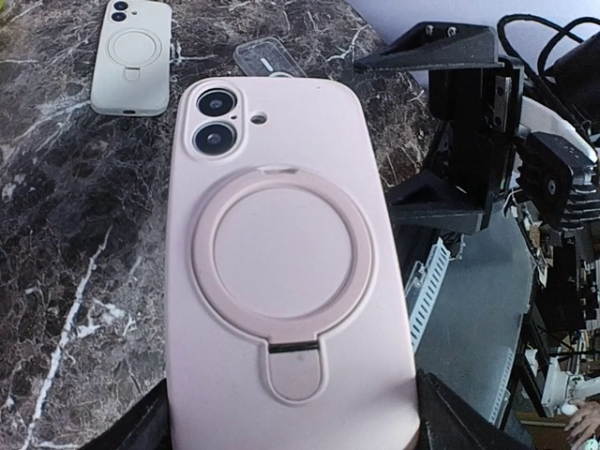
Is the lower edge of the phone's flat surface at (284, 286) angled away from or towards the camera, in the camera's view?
towards the camera
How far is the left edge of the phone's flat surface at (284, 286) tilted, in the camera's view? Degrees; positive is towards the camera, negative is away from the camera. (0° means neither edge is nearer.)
4
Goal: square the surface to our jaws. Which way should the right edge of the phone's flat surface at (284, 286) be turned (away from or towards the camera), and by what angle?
turn it towards the camera by 7°
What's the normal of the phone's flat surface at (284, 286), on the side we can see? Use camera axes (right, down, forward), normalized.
(0.12, -0.36, -0.92)
